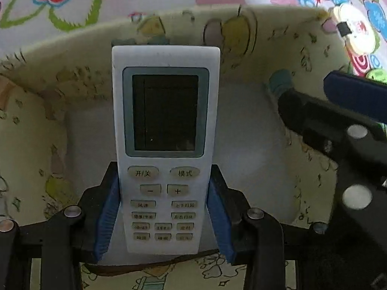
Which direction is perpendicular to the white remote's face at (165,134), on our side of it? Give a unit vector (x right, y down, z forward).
(0.13, 0.39, -0.91)
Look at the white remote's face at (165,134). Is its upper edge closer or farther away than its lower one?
closer
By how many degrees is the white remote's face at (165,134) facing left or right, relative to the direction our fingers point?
left by 1°
